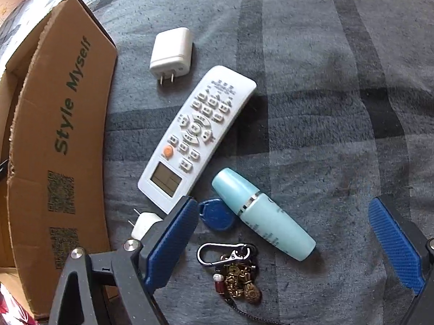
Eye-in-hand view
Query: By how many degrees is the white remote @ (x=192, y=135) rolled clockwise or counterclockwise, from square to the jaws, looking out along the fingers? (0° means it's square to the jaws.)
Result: CW by 34 deg.
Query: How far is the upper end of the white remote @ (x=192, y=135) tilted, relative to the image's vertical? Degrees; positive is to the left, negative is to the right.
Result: -33
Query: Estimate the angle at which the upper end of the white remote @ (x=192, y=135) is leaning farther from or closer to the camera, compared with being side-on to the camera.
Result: Closer by 1 deg.
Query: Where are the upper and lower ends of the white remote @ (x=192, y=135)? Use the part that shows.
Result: (x=238, y=69) and (x=152, y=204)
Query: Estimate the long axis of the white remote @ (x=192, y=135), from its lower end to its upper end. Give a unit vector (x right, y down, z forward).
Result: [0.53, -0.84, -0.05]
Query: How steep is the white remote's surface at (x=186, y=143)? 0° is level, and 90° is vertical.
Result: 4 deg.
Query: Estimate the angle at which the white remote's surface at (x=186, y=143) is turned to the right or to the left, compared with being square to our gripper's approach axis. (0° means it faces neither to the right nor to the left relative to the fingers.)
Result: Left by 1 deg.
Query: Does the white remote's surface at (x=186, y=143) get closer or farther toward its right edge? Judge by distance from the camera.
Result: Closer.
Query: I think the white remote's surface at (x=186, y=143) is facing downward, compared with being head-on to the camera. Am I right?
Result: No.
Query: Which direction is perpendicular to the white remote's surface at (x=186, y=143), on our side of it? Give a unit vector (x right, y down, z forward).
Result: [-0.30, -0.14, -0.94]
